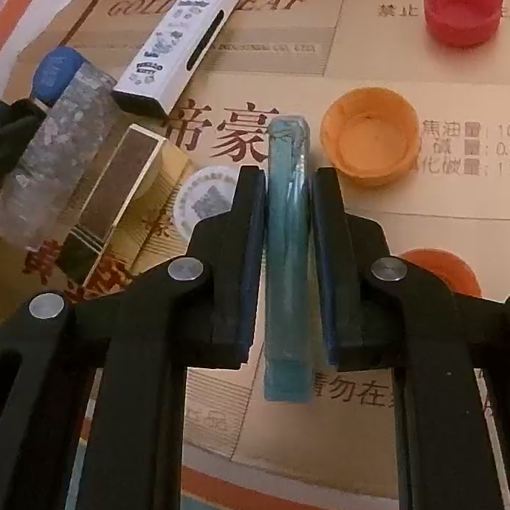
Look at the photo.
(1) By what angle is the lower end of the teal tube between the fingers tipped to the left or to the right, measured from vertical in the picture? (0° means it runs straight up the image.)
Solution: 0°
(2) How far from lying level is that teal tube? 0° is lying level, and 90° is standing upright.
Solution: 6°
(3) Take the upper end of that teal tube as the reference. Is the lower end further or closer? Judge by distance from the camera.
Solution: Closer
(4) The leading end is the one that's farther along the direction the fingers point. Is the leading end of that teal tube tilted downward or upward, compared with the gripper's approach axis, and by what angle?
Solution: Upward by 42°
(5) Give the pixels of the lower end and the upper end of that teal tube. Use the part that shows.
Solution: (288, 402) and (288, 116)
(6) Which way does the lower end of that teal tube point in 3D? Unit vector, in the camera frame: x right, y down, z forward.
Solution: x=-0.03, y=0.99, z=-0.14
